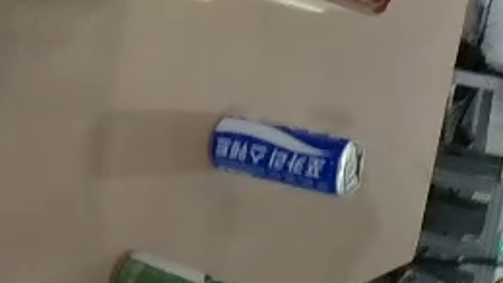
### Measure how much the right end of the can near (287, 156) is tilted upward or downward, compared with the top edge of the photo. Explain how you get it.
Ends: right (362, 173); left (211, 139)
Result: 13° down

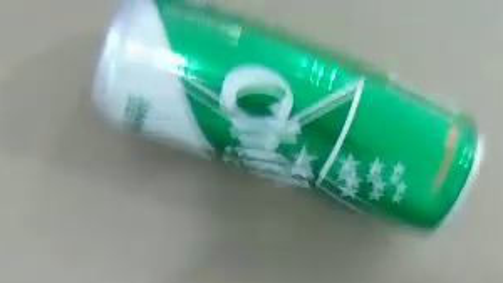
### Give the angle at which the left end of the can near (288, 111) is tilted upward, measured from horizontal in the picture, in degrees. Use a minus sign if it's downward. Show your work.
Ends: left (101, 53); right (468, 189)
Result: 20

